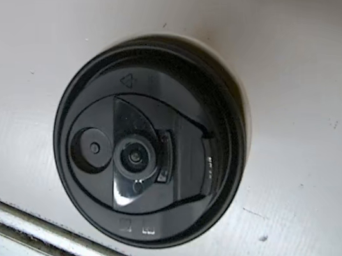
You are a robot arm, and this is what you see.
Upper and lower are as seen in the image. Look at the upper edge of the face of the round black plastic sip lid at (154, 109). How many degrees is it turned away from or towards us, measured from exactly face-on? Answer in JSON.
{"direction": "towards", "degrees": 7}
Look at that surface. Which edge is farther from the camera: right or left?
The left edge.
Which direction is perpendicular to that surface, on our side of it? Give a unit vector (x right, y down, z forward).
[-0.25, 0.16, -0.95]
